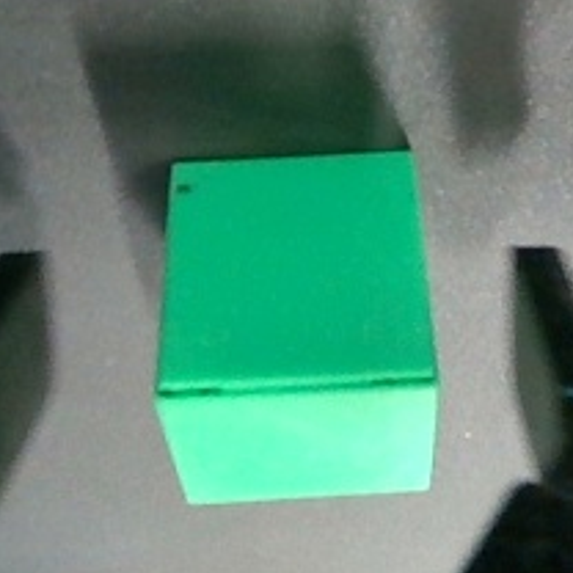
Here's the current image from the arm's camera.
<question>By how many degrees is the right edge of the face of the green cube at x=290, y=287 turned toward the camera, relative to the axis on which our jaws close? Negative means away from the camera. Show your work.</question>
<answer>Normal (right, down, forward): x=-0.08, y=-0.47, z=-0.88
Line between the fingertips: x=1.00, y=-0.01, z=-0.07
Result: 1</answer>
